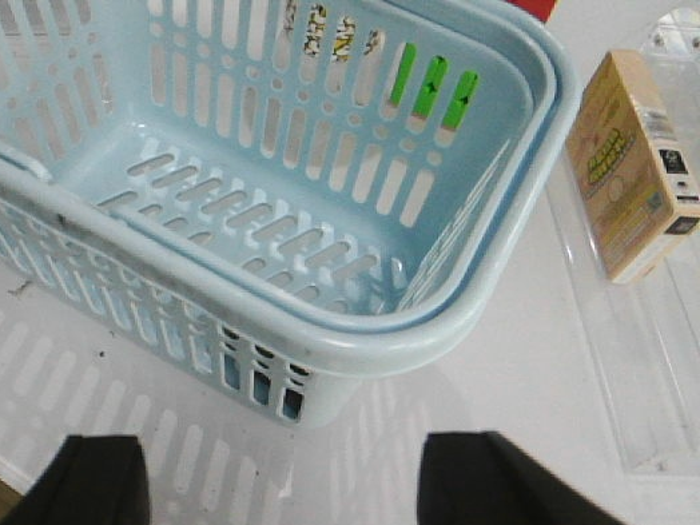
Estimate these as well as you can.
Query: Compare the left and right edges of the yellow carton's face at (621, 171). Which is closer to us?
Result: the right edge
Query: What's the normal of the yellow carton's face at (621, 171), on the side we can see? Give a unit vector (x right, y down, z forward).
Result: x=-0.98, y=-0.04, z=-0.20
